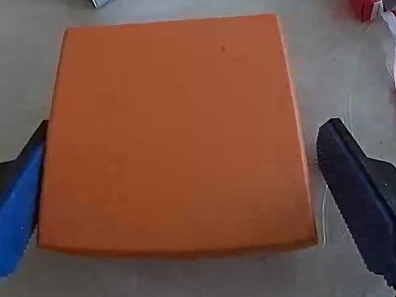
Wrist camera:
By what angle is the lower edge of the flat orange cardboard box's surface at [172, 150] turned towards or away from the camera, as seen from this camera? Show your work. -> Normal (right, down, forward): (-0.04, -0.34, -0.94)
Result: 20 degrees towards
